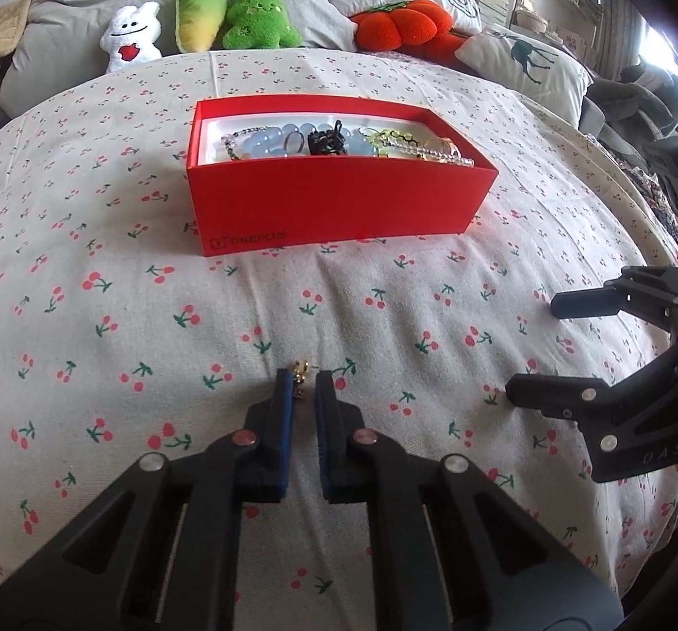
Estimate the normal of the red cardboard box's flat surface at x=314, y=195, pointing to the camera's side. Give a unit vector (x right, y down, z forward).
x=0.29, y=0.83, z=-0.47
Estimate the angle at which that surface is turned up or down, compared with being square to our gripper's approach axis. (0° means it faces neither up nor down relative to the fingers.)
down by 41 degrees
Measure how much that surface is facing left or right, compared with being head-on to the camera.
right by 18 degrees
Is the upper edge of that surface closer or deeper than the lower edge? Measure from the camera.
closer
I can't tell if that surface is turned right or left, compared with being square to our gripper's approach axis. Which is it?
right
